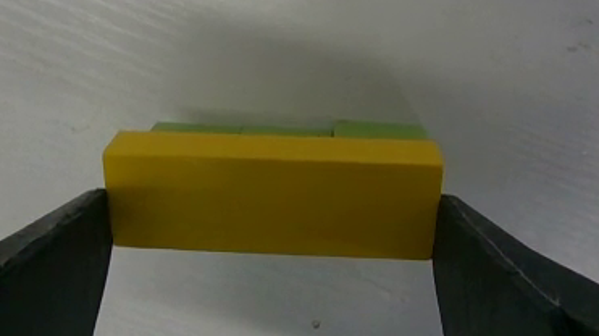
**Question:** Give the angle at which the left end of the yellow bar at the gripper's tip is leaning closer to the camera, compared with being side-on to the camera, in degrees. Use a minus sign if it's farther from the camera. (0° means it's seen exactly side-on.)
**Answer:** -6

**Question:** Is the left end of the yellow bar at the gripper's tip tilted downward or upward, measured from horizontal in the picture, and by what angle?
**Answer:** 1 degree up

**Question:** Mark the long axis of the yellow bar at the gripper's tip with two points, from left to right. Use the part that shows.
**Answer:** 102,194 and 441,198

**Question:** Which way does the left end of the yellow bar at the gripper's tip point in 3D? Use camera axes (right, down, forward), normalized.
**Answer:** [-1.00, -0.01, 0.06]

